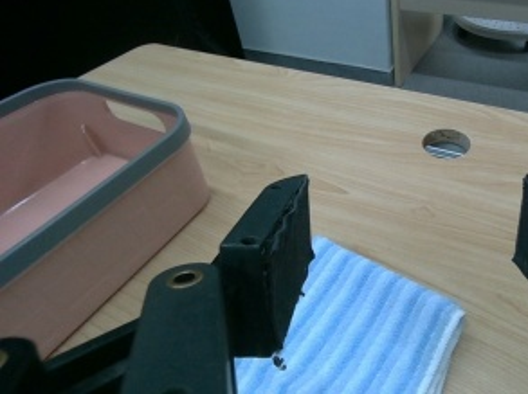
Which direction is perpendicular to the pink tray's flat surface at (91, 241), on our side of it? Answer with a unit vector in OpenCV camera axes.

x=0.80, y=0.33, z=-0.51

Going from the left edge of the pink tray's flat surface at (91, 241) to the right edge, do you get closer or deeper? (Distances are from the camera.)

Deeper.

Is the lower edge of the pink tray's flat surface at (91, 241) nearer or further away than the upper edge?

Further away.

